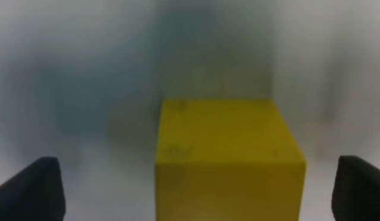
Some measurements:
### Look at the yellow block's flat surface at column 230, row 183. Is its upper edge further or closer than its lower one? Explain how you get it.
Normal (right, down, forward): (0.01, 0.41, -0.91)
Result: Closer.

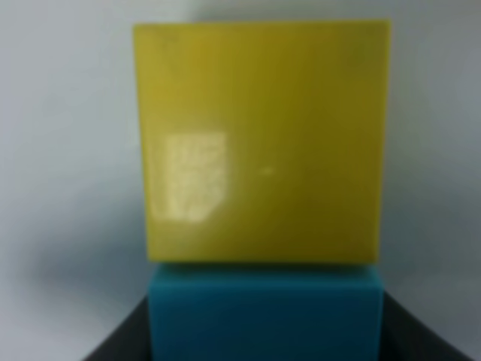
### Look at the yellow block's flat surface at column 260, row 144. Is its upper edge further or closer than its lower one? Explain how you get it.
Normal (right, down, forward): (-0.08, 0.23, -0.97)
Result: Closer.

